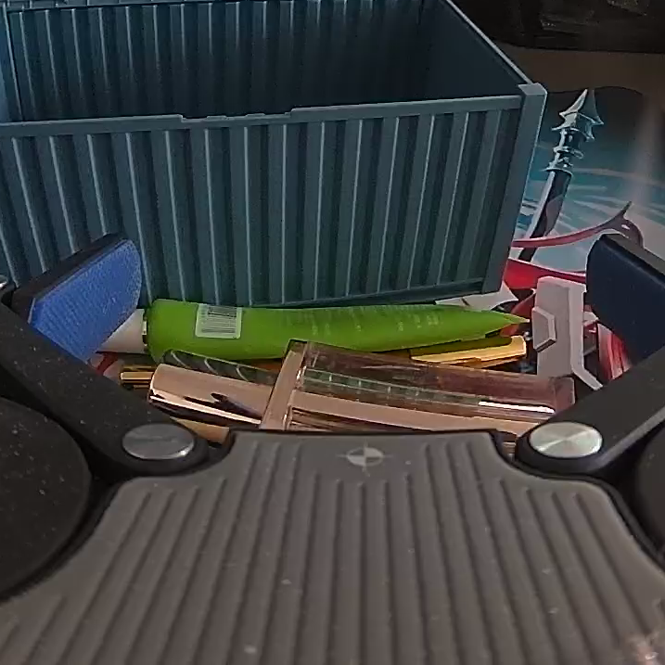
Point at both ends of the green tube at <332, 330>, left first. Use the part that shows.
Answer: <144, 330> and <519, 318>
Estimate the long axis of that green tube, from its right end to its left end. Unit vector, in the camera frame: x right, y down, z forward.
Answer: [-0.99, 0.04, -0.12]
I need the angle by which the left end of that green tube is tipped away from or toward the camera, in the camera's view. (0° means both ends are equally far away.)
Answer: Toward the camera by 7 degrees
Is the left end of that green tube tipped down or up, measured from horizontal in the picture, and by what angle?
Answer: Down by 2 degrees
